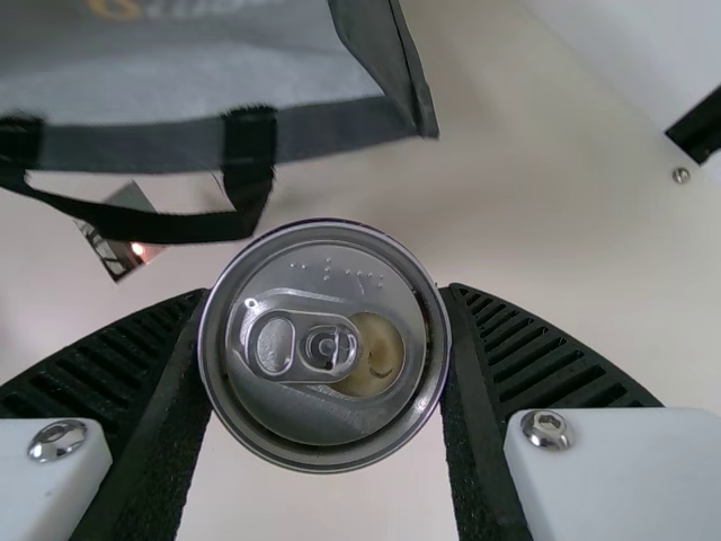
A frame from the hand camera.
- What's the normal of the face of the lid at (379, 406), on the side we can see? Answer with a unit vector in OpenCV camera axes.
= x=0.01, y=-0.12, z=-0.99
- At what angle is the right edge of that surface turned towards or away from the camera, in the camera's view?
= 3 deg away
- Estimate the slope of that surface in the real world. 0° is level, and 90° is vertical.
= 6 deg
